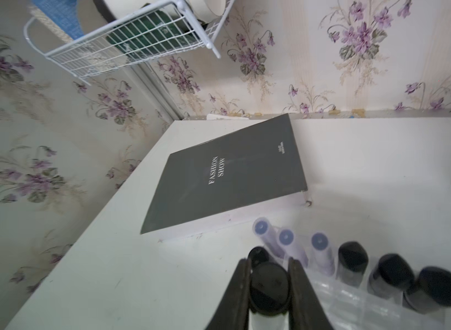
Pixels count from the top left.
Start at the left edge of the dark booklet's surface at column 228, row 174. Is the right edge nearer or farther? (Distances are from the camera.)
Nearer.

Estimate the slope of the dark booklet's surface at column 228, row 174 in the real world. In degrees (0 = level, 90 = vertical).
1 deg.

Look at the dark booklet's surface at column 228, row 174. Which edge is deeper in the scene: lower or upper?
The upper edge.

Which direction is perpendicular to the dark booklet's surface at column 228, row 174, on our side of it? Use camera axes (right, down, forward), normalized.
(-0.46, -0.62, -0.64)

